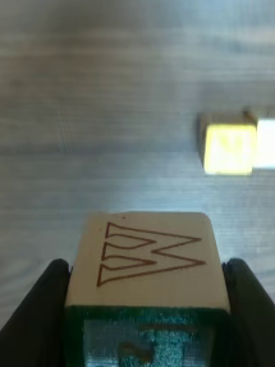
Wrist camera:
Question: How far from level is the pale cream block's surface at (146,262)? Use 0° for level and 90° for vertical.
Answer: 89°

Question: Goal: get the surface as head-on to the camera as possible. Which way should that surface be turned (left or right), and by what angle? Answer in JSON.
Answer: {"turn": "left", "degrees": 1}

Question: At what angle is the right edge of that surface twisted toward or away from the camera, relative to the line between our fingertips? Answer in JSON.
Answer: {"direction": "none", "degrees": 0}

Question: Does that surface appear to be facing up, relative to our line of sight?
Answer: yep

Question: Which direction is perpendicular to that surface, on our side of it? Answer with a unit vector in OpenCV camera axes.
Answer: x=0.01, y=-0.89, z=-0.46

